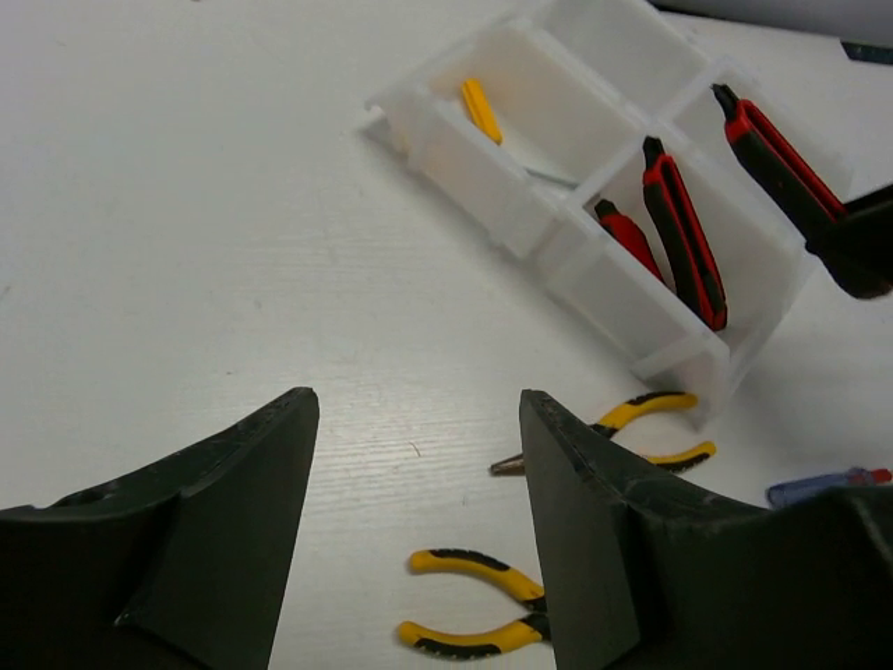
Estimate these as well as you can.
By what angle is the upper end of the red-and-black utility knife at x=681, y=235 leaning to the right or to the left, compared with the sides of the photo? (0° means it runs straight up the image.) 20 degrees to the left.
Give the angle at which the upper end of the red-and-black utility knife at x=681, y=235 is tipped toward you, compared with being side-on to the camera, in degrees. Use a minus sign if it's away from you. 4
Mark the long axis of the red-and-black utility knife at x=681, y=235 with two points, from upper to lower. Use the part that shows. x=645, y=138 and x=716, y=331
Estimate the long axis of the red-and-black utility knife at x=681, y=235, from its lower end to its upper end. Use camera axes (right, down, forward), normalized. (-0.38, -0.92, -0.08)
